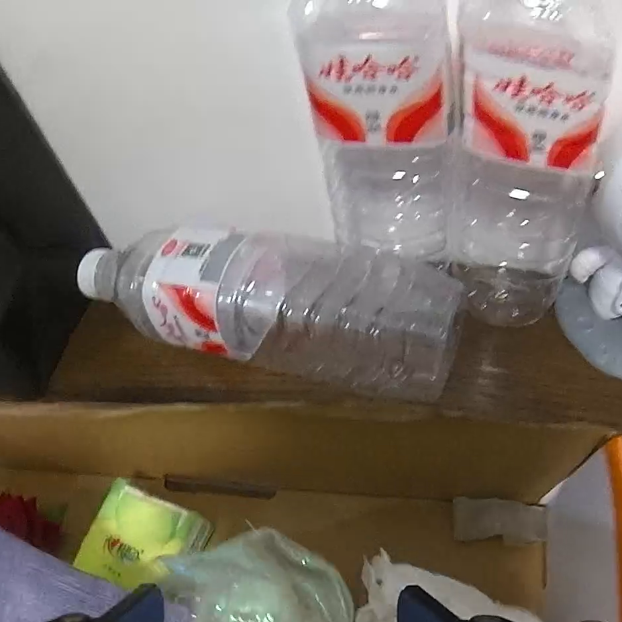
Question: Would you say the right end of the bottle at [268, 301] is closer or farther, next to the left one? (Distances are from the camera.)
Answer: closer

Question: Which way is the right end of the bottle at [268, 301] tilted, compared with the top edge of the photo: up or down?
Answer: down

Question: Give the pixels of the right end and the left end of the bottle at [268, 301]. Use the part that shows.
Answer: [454, 353] and [79, 266]

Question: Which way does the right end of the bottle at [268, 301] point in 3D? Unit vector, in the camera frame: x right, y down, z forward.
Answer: [0.92, 0.23, -0.31]

